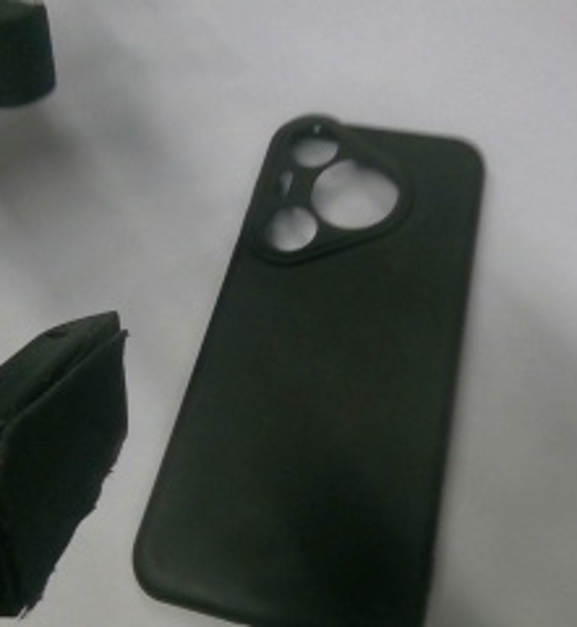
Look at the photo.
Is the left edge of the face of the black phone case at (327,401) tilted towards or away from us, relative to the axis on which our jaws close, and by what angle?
Away by 6°.
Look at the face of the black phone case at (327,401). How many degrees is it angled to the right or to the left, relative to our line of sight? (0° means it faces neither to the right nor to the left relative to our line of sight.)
Left by 4°.
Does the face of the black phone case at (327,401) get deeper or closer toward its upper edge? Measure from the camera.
Deeper.
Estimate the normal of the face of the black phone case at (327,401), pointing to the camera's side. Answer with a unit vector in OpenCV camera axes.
x=-0.12, y=-0.43, z=-0.89
